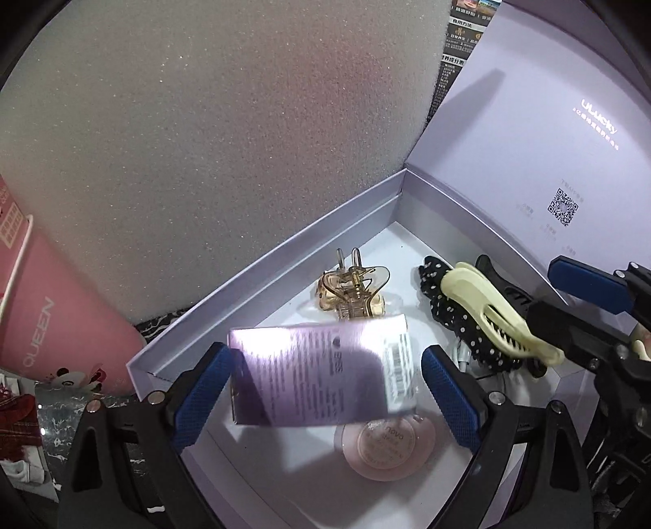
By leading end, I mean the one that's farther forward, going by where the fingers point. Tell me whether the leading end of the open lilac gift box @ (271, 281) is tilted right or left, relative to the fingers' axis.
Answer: right
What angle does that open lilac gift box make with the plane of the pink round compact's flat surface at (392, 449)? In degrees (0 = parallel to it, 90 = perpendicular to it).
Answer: 5°
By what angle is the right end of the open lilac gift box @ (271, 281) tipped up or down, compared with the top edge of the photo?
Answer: up by 36°
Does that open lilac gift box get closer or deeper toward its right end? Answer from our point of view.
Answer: deeper
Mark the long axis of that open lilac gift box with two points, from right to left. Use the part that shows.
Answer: (418, 182) and (131, 387)
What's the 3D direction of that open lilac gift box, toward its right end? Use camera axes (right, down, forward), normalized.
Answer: (0.74, -0.54, 0.39)
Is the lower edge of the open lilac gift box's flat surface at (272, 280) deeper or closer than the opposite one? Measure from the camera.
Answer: deeper
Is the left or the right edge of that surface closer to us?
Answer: left
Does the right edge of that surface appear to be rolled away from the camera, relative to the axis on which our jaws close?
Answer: yep
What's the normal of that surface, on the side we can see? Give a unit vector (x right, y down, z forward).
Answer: (0.67, 0.55, -0.50)
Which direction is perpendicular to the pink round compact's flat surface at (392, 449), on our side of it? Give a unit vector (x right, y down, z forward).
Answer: (-0.05, -0.52, -0.85)
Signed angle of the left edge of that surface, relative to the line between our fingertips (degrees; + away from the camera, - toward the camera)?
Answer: 4
